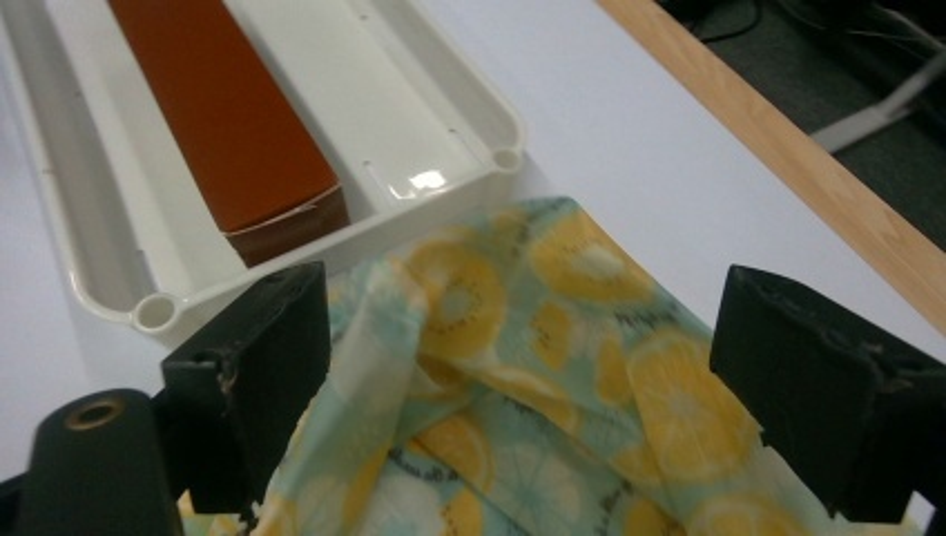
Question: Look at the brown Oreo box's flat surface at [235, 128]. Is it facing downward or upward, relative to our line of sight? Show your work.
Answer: Normal (right, down, forward): x=0.08, y=-0.47, z=-0.88
Result: up

